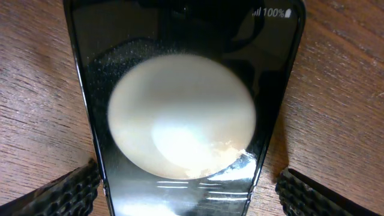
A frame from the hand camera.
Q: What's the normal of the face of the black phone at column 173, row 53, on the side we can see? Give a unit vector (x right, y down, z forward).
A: (0.00, 0.40, -0.92)
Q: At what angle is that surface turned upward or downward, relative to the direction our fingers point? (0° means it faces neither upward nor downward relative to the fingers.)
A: Upward by 3 degrees.
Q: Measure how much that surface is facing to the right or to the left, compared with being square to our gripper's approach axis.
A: 0 degrees.
